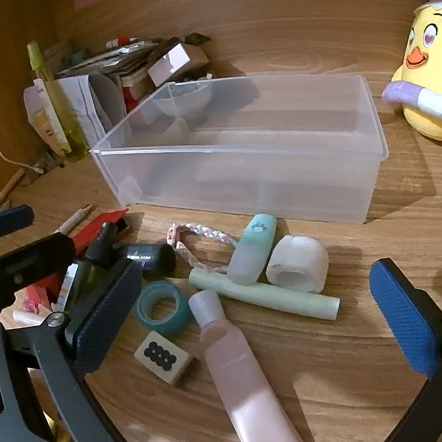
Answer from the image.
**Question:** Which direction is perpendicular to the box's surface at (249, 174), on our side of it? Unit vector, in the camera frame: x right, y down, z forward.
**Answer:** (-0.29, 0.79, -0.54)

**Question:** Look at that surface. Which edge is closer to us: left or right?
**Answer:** Right.

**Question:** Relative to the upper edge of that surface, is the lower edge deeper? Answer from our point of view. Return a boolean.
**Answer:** True

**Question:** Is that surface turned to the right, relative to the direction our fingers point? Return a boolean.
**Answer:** False

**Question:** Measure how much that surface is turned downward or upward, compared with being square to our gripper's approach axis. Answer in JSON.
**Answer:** {"direction": "down", "degrees": 32}

